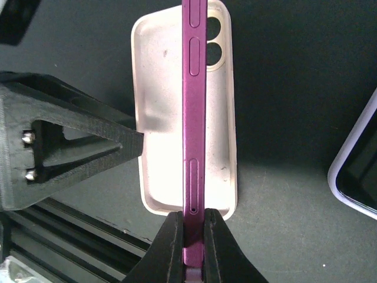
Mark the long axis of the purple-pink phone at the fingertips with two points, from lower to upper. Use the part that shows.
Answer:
193,281 and 193,0
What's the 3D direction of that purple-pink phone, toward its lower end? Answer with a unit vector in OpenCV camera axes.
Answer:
x=0.00, y=0.99, z=0.12
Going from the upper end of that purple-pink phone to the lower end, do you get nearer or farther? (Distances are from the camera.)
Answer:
Farther.
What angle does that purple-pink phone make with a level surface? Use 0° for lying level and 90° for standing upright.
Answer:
1 deg.
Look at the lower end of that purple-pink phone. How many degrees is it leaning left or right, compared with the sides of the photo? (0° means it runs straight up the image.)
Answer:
0 deg.
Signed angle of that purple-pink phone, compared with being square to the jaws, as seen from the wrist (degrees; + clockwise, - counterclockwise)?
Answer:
0
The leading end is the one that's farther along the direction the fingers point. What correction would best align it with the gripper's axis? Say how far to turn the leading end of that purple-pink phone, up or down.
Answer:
Turn it 71 deg down.
